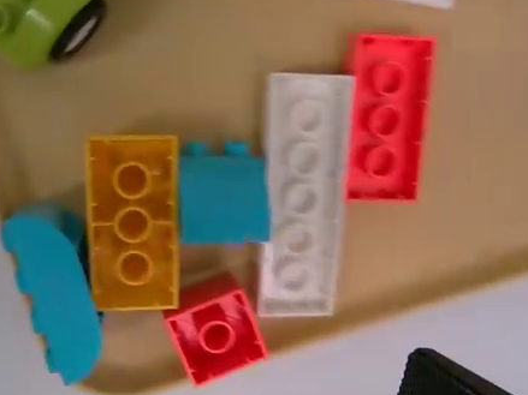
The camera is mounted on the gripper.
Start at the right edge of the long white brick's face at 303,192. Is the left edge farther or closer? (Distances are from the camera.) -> closer
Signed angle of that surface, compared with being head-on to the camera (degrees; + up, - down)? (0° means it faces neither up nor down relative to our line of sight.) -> -11
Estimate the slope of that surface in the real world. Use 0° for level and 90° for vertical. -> 2°
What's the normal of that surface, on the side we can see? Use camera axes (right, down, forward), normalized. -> (0.29, 0.18, -0.94)
